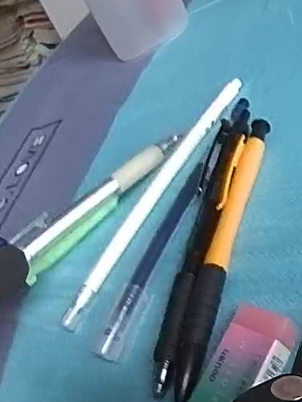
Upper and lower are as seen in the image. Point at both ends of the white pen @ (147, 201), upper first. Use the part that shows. (239, 80) and (66, 328)
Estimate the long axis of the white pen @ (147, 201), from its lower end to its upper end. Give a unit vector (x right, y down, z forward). [0.57, -0.76, 0.32]
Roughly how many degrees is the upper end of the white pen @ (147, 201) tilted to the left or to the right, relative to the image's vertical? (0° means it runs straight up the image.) 35° right.
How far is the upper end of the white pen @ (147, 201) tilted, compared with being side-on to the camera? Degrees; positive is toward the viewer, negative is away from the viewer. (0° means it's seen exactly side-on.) -20
